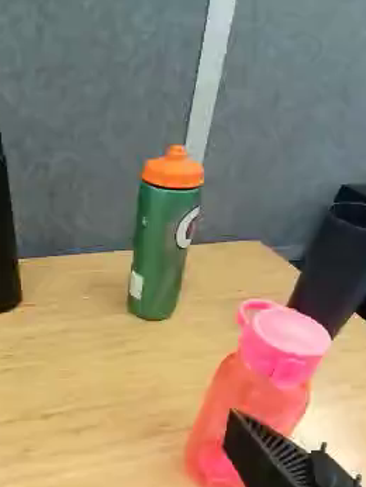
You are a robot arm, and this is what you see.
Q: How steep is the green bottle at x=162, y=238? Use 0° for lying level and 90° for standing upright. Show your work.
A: Ends: upper x=178, y=145; lower x=149, y=319
Axis, lower to upper (right, down, forward): [0.16, -0.91, -0.37]
Up: [0.16, -0.90, -0.40]
Result: 88°
